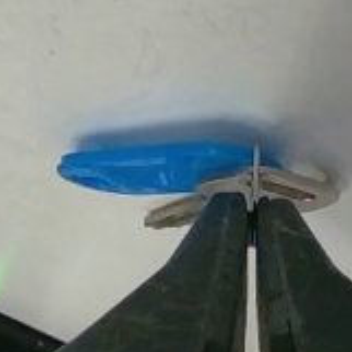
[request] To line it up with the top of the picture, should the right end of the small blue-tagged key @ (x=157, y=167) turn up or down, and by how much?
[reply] Turn it 4° down
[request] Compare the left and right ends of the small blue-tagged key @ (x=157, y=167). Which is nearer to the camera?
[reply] The right end
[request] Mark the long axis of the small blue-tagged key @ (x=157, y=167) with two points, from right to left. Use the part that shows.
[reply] (x=253, y=160) and (x=58, y=174)
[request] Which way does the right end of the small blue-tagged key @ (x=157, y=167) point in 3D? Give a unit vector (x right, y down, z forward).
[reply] (0.83, -0.05, -0.55)
